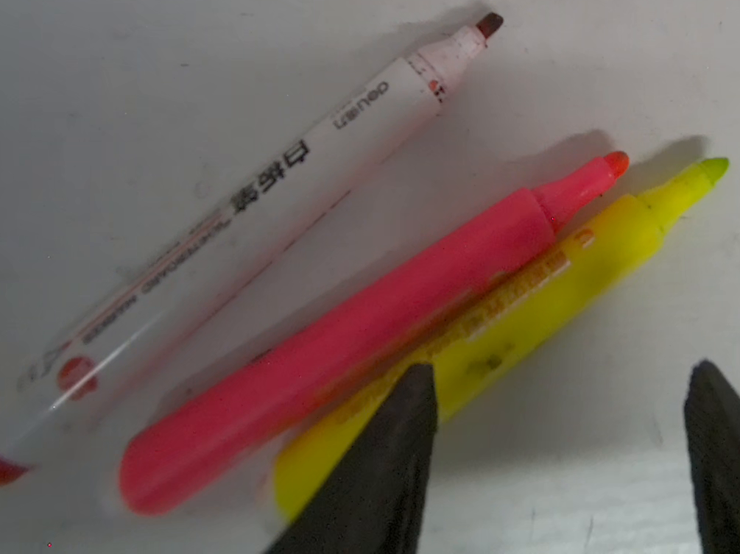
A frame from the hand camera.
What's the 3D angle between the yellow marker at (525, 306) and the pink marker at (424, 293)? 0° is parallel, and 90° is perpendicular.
1 degree

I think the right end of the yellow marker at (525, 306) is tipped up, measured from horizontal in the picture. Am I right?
Yep

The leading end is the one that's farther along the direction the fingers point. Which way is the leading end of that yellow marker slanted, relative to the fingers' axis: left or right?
Right

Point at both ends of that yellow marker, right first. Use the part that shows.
(729, 164) and (263, 489)

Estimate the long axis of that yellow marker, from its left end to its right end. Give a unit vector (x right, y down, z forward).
[0.84, -0.48, -0.24]

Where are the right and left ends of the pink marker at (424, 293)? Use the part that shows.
(626, 156) and (121, 498)

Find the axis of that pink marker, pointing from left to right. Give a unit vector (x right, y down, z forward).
[0.84, -0.49, -0.24]

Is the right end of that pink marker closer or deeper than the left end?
Closer

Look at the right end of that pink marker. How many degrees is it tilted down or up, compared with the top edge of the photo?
34 degrees up

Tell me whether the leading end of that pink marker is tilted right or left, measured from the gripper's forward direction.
Right

